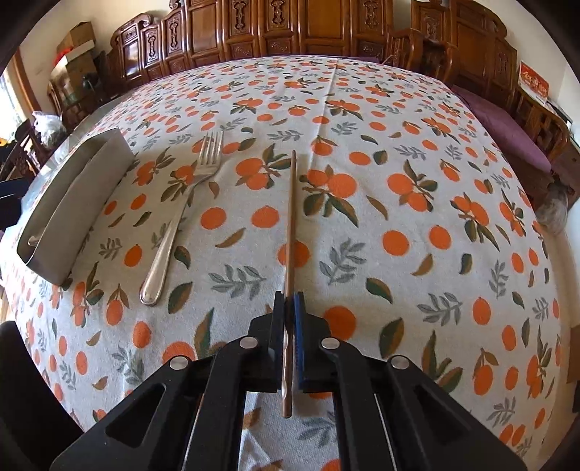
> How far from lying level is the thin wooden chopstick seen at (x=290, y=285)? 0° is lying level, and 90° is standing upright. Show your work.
Ends: upper (x=293, y=150); lower (x=286, y=417)
Axis, lower to upper (right, down, forward): (0.02, -0.81, 0.58)
Up: (-0.07, -0.54, -0.84)
Result: 3 deg
